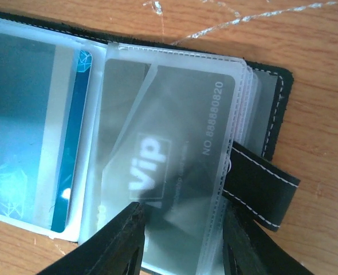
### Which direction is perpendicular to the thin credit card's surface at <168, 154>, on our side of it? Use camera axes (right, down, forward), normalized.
[-0.31, 0.15, -0.94]

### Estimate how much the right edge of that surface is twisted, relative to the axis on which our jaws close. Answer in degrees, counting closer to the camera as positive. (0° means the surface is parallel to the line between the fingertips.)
14

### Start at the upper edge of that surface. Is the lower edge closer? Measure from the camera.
No

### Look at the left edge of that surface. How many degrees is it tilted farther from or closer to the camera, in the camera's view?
Farther from the camera by 19 degrees

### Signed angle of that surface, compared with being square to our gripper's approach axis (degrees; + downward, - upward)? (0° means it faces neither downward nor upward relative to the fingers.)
-19

